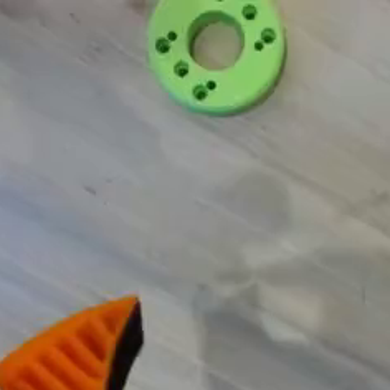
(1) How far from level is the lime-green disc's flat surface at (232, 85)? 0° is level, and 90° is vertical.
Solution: 1 degree.
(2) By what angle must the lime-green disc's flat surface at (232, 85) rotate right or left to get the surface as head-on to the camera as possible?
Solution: Turn it right by 4 degrees.
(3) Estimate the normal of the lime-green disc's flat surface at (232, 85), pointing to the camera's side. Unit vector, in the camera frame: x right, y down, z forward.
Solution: x=-0.13, y=-0.06, z=-0.99
